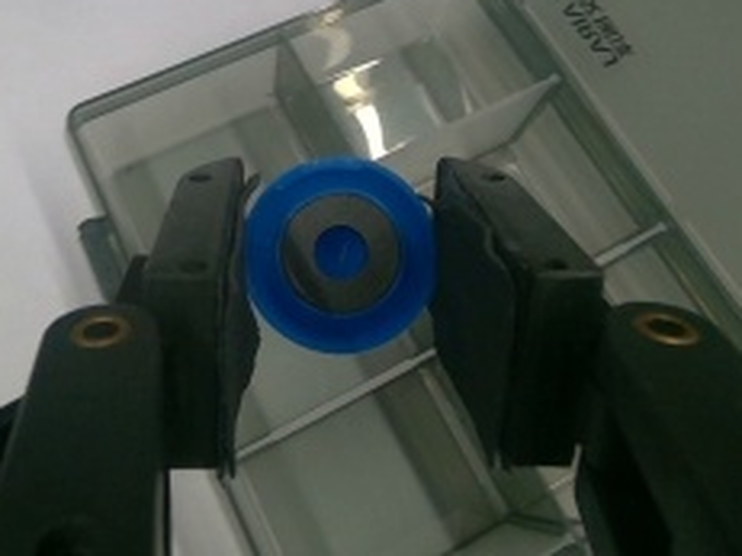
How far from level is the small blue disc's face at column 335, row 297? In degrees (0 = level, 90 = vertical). 25°.
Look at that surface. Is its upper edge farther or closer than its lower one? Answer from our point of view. Closer.
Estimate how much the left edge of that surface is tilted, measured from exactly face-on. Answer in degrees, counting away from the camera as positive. -8
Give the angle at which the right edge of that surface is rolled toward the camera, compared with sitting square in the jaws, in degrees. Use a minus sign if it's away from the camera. -3
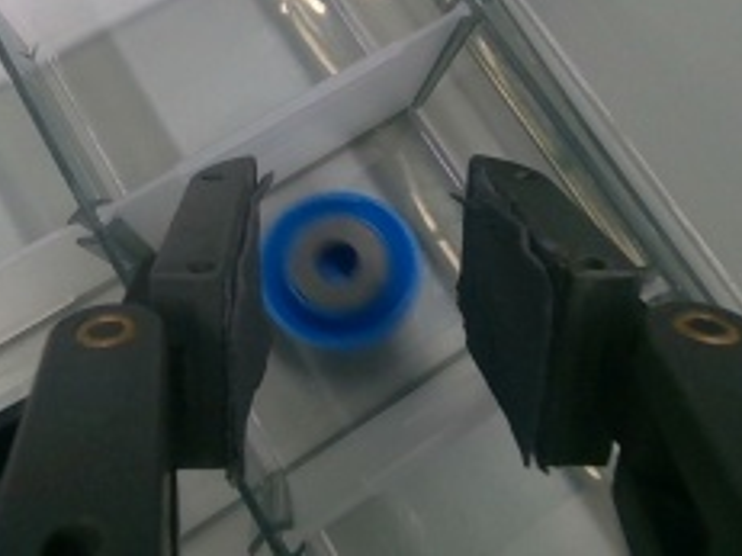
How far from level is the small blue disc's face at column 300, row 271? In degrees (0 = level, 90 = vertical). 9°.
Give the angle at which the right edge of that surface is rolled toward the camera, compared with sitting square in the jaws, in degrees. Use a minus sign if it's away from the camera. -6
